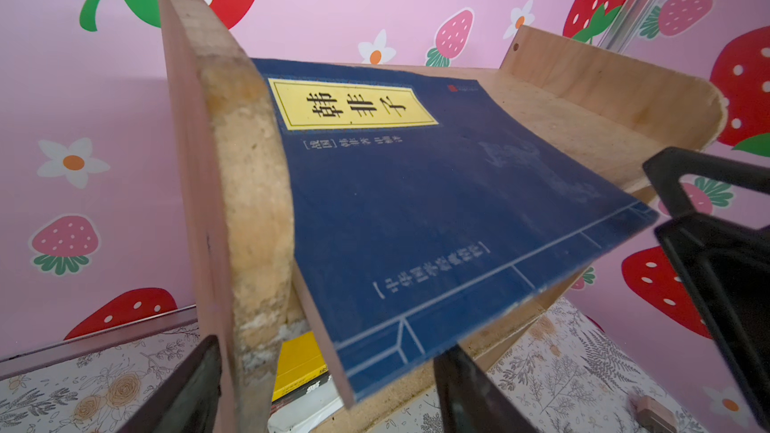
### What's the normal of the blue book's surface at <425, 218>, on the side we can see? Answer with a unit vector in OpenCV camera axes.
(0.36, -0.66, -0.66)

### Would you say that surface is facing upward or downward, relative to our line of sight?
Upward

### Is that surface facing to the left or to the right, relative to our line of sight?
To the right

